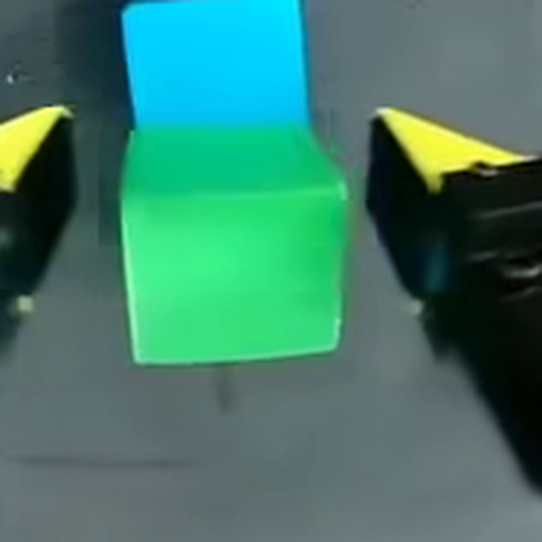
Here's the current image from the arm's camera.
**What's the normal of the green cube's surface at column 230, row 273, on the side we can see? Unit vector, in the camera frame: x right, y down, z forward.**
[0.13, 0.53, -0.84]

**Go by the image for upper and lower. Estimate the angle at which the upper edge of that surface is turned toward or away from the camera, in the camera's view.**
32 degrees toward

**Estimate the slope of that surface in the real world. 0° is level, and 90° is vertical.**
2 degrees

